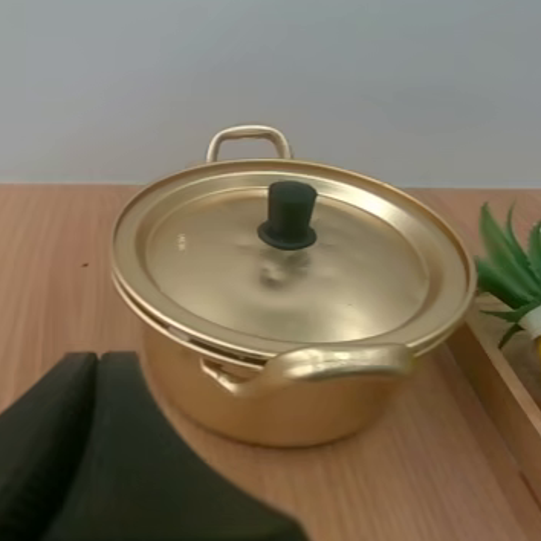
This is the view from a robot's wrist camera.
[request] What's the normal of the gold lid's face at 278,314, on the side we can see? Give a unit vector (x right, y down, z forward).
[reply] x=0.10, y=-0.81, z=-0.58
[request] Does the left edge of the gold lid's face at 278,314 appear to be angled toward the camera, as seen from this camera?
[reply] Yes.
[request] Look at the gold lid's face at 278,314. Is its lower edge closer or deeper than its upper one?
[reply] Closer.
